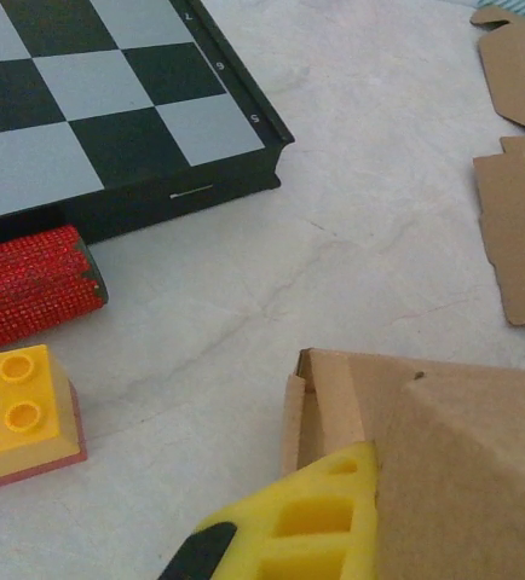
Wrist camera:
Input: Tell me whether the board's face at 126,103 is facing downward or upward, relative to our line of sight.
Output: upward
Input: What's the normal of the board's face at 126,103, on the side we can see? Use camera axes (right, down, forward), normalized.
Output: [0.15, -0.43, -0.89]
